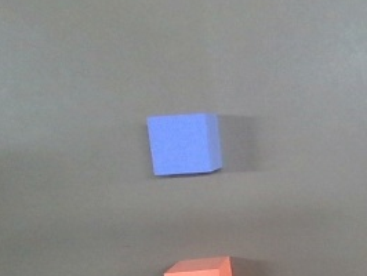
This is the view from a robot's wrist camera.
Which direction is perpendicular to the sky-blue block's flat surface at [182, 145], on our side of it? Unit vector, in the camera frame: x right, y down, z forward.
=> [-0.30, 0.06, -0.95]
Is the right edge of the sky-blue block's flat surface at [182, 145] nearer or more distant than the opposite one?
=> Nearer.
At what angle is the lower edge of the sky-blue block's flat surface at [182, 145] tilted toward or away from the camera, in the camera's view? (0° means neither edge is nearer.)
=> Away by 4°.
